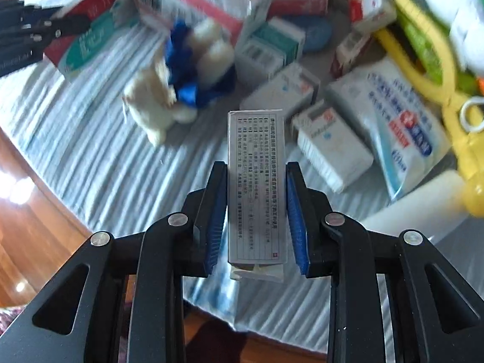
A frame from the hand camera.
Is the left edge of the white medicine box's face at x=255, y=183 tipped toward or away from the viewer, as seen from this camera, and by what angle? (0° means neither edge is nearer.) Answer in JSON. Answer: {"direction": "away", "degrees": 7}
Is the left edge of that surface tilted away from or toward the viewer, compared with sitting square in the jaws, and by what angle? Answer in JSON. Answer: {"direction": "away", "degrees": 7}
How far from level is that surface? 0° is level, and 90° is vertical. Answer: 12 degrees
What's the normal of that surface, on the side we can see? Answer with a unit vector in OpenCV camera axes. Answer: [-0.17, -0.04, -0.98]
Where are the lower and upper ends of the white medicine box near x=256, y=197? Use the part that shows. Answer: x=257, y=282 and x=255, y=110
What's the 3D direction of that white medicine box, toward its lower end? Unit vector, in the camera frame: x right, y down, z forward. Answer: [0.00, 1.00, -0.05]
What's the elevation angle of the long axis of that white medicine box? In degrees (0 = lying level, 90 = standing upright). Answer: 10 degrees
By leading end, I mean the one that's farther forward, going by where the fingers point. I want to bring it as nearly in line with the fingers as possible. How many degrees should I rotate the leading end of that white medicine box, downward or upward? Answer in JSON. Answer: {"turn": "down", "degrees": 55}
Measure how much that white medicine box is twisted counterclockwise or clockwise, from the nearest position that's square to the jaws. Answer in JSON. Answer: {"direction": "CCW", "degrees": 1}
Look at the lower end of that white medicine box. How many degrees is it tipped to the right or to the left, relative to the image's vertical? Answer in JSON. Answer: {"direction": "right", "degrees": 1}
